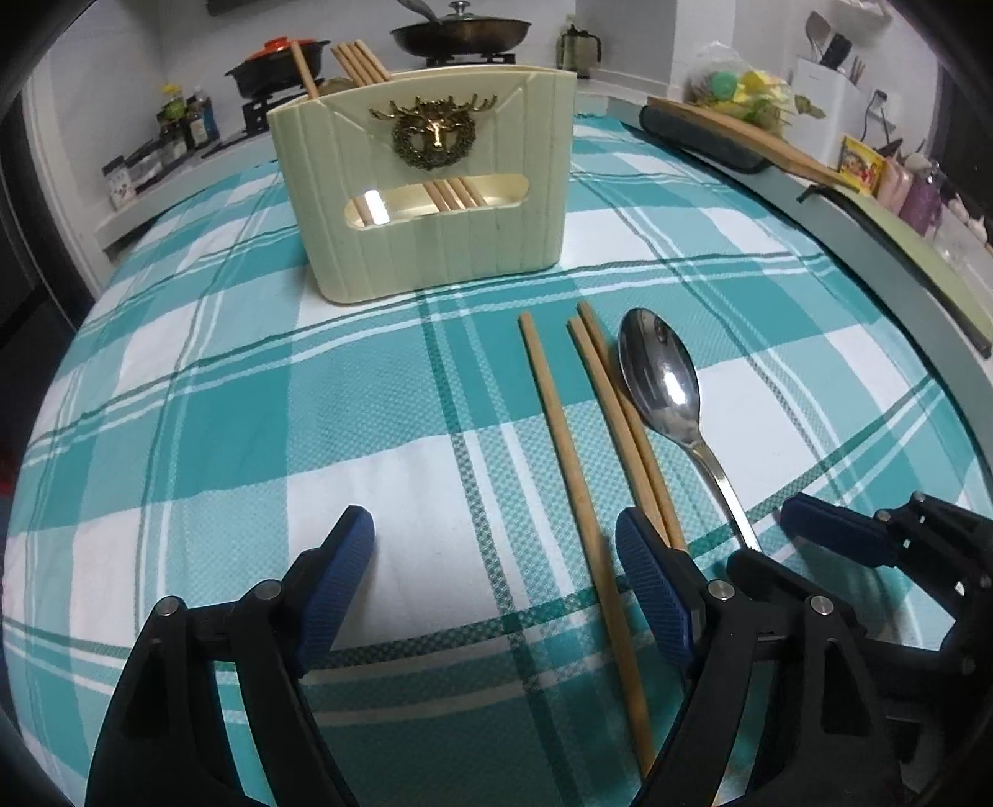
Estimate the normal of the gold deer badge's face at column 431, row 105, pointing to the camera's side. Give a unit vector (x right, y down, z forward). (0.23, 0.78, -0.59)
